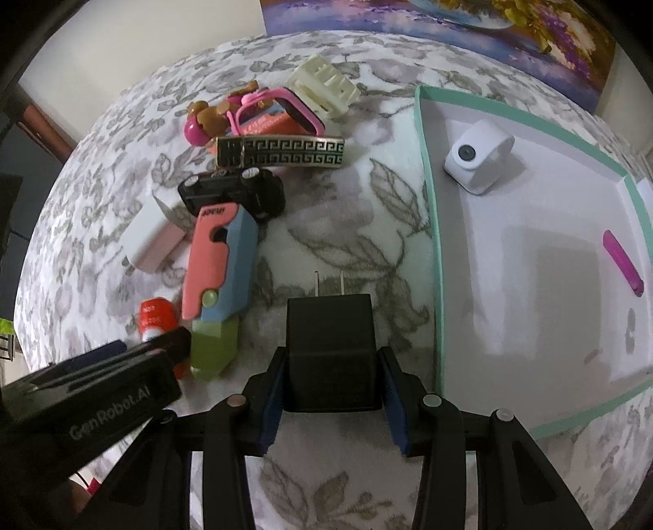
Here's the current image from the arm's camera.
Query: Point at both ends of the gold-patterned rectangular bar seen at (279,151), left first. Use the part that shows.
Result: (216,154) and (343,154)
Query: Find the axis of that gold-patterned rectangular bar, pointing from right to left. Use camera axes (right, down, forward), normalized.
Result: x=-0.92, y=0.10, z=-0.37
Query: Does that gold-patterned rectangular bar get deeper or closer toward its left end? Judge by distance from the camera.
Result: closer
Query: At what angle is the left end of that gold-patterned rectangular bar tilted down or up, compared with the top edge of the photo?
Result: 0°
